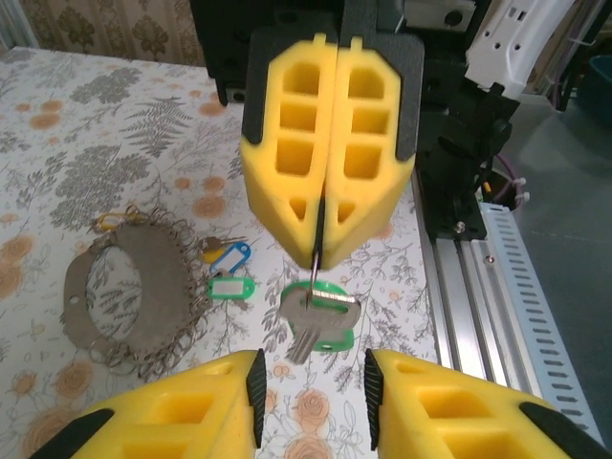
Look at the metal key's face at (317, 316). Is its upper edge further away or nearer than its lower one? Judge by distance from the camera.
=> nearer
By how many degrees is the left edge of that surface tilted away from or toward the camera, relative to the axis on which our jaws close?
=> 12° away
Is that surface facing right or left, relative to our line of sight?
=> left
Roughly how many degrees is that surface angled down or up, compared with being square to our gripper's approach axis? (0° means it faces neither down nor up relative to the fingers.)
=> 6° down
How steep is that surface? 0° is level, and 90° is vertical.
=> 75°
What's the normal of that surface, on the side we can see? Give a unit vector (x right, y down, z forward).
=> (-0.22, 0.52, -0.83)
